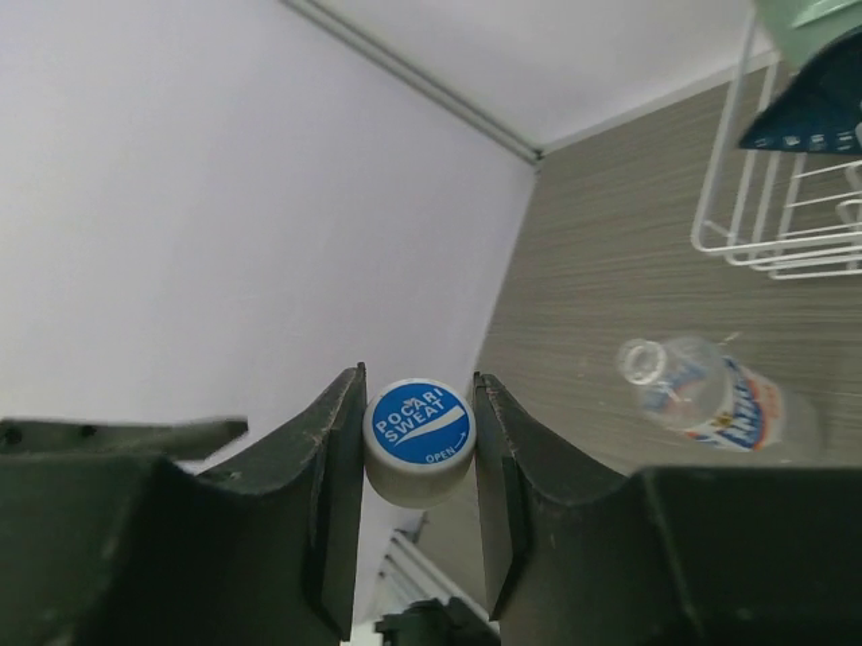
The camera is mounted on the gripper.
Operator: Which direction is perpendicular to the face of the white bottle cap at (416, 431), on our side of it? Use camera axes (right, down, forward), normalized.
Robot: x=0.11, y=-0.73, z=-0.67
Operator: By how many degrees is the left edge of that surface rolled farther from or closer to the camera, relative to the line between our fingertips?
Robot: closer to the camera by 6°
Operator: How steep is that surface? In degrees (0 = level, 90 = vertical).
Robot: 62°
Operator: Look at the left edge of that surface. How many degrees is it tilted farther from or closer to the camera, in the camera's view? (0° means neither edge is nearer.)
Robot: closer to the camera by 6°
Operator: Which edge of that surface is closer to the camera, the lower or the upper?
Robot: the lower edge
